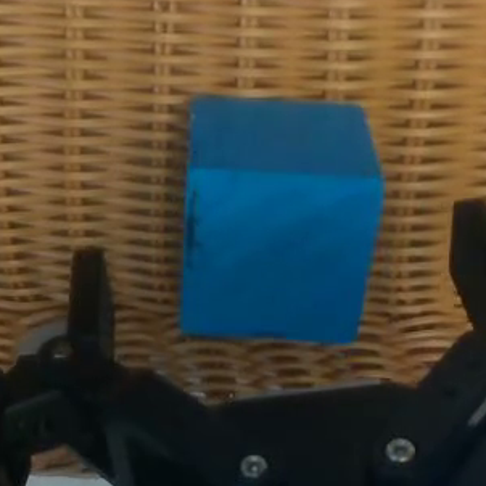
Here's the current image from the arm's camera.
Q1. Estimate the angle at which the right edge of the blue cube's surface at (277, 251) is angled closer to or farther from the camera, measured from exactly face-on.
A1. farther from the camera by 4°

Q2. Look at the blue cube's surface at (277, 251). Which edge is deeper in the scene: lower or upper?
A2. the lower edge

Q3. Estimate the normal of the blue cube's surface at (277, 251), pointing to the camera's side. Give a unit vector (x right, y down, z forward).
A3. (0.03, 0.41, -0.91)

